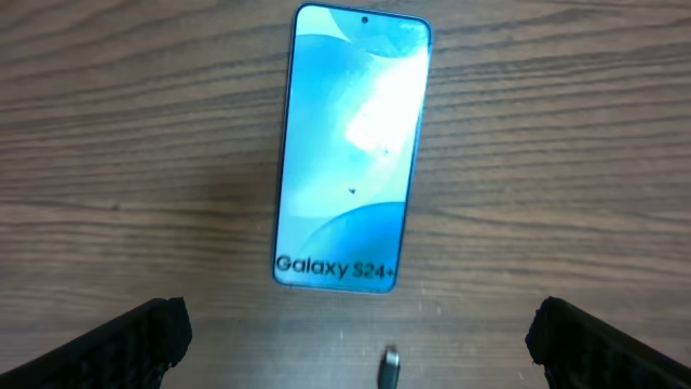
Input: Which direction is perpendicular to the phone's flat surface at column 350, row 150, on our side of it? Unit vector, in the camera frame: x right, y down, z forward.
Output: [0.07, 0.18, -0.98]
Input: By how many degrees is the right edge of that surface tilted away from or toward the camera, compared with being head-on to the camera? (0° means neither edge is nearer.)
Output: away by 5 degrees
